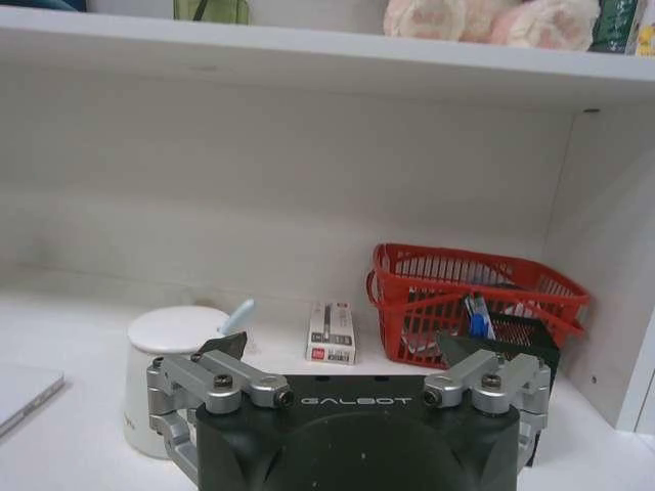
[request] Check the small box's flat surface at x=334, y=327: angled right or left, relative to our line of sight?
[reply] right
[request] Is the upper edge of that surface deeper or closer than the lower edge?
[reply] deeper
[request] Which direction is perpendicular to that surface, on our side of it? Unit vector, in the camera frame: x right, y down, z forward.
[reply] (0.09, -0.96, -0.25)
